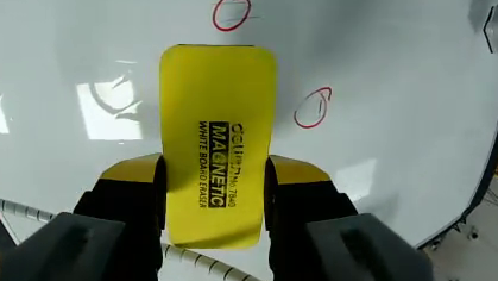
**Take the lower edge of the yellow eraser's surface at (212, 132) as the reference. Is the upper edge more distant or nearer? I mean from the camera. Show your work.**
Normal (right, down, forward): x=0.14, y=0.31, z=-0.94
Result: Nearer

